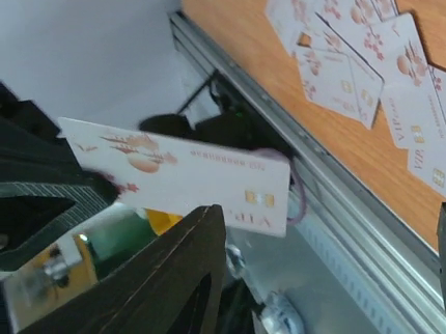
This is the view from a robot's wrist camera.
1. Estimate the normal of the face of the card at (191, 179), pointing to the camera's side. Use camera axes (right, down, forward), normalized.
x=-0.32, y=0.74, z=-0.59
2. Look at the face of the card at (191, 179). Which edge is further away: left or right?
the left edge
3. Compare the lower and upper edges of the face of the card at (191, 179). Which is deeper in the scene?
the lower edge
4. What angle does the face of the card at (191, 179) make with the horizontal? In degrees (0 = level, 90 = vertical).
46°
